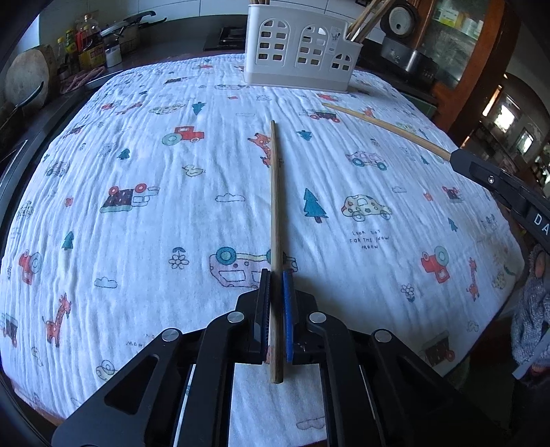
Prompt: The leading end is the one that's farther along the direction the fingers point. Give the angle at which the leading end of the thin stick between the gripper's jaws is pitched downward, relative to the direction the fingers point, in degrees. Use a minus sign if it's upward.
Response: -41

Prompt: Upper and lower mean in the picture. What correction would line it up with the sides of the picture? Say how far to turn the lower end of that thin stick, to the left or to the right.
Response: turn it 1 degree to the left

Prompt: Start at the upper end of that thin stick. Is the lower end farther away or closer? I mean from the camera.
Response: closer

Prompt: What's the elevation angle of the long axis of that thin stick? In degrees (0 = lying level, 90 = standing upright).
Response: 1 degree

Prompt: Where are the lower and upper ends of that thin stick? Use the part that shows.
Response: 277,383 and 274,120

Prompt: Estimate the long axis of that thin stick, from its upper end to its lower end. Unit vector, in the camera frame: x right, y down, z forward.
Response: (0.01, 0.83, -0.56)

